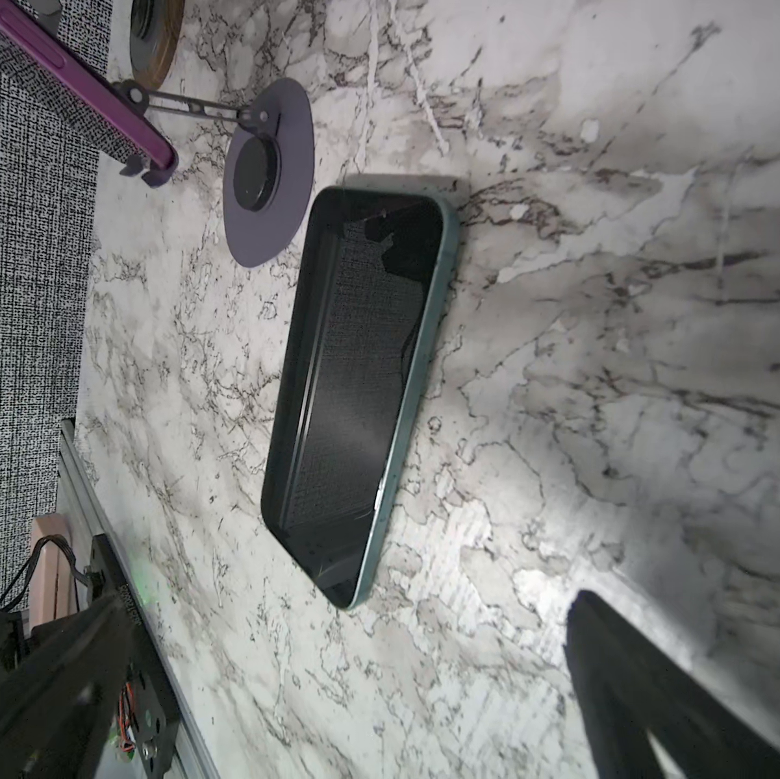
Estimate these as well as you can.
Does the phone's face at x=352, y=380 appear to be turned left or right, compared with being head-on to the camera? Left.
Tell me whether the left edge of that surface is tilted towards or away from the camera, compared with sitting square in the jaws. Away.
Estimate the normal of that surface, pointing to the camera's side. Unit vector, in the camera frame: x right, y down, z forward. [-0.67, 0.03, -0.74]
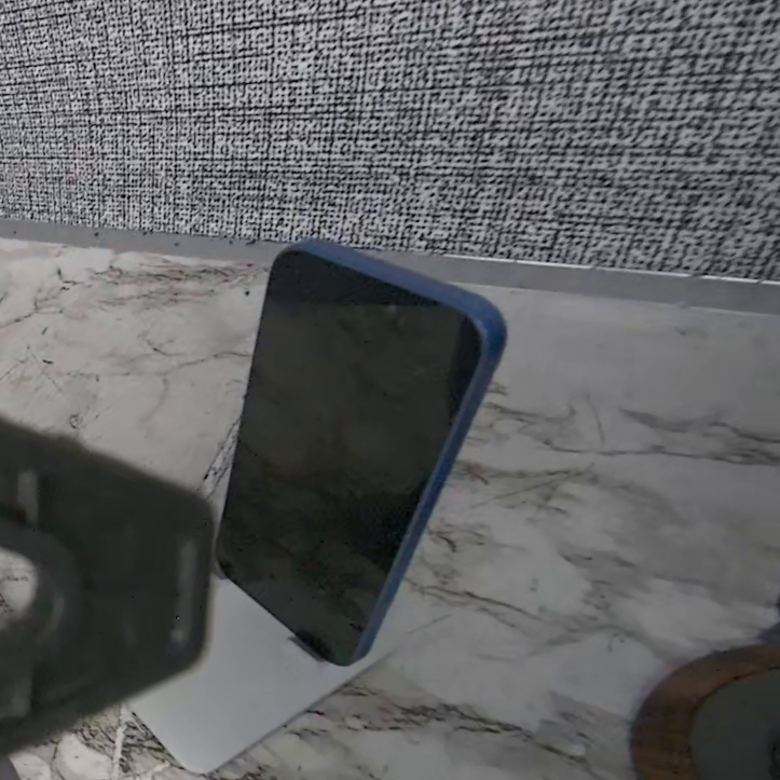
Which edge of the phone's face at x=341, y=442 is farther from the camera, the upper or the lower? Lower.
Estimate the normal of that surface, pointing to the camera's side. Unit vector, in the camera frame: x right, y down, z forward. [-0.63, 0.33, -0.70]
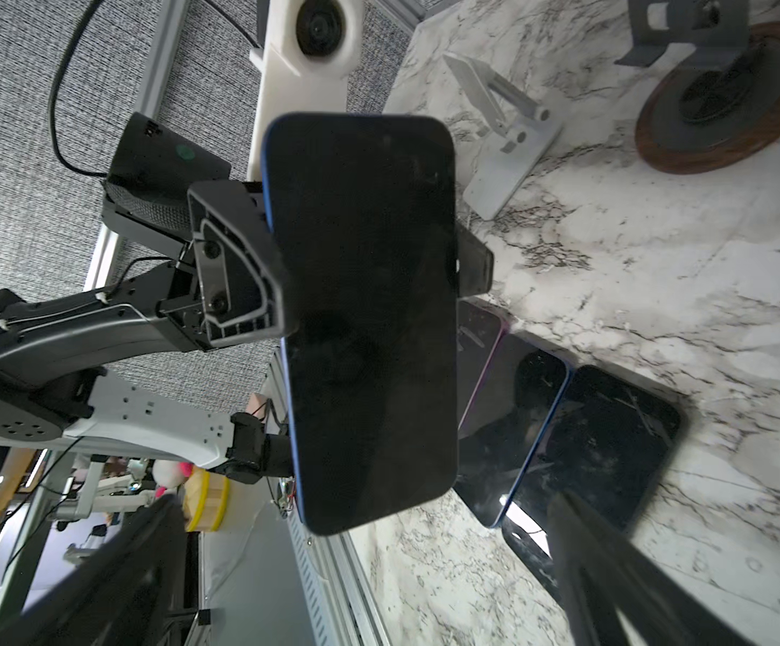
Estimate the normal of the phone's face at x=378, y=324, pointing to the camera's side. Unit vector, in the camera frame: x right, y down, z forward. [0.41, 0.20, -0.89]
